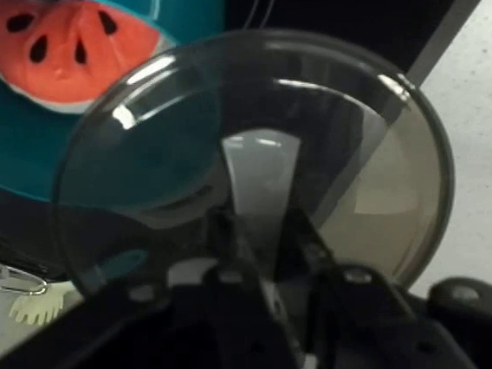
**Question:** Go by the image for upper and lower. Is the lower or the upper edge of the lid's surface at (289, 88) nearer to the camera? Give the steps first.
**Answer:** Normal (right, down, forward): x=0.12, y=0.53, z=-0.84
Result: upper

